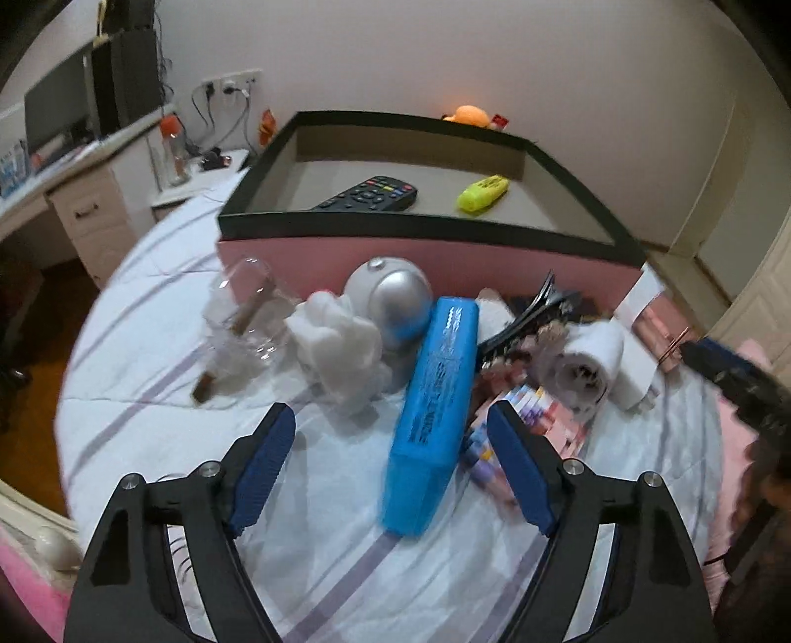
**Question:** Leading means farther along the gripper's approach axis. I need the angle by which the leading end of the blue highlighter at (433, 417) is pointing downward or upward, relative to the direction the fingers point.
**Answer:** 48° up

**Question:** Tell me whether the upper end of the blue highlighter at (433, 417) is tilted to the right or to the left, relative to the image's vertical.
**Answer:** right

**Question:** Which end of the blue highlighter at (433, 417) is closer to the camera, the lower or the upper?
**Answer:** lower

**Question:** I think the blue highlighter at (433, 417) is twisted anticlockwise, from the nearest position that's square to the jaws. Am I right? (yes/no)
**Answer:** no

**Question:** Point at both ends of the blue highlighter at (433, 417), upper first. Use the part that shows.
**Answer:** (459, 297) and (401, 535)

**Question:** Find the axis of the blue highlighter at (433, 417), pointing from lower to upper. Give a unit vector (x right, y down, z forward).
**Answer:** [0.26, -0.85, 0.46]

